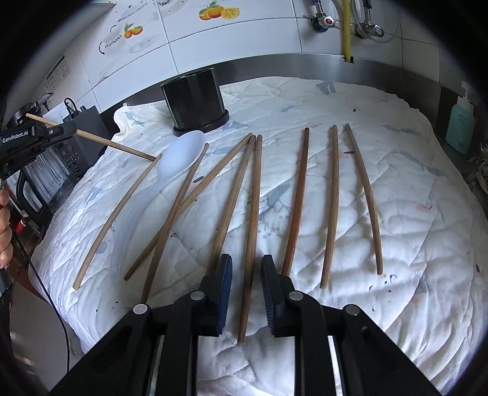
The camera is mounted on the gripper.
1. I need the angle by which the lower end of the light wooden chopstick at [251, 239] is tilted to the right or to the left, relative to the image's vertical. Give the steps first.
Ends: lower [241, 343]; upper [259, 135]
Result: To the left by 5 deg.
